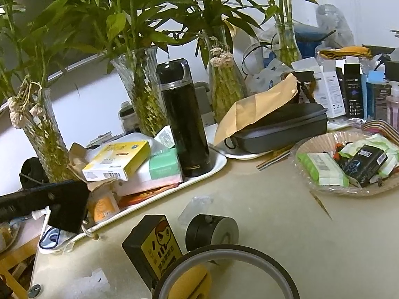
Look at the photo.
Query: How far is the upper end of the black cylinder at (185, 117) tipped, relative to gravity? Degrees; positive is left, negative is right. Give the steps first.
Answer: Ends: upper (171, 60); lower (199, 175)
Axis, lower to upper (right, down, forward): x=-0.22, y=-0.92, z=-0.32
Up: x=-0.25, y=-0.90, z=-0.35
Result: -2
